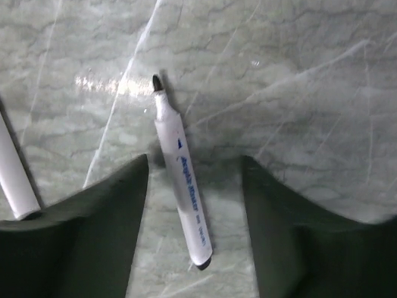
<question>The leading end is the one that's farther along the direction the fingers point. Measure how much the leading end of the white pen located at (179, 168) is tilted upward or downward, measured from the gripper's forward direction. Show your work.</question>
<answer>Ends: upper (156, 74); lower (204, 269)
Axis, lower to upper (right, down, forward): (-0.20, -0.90, -0.39)
Fingers: (0.02, -0.81, 0.58)
Result: Up by 59 deg</answer>
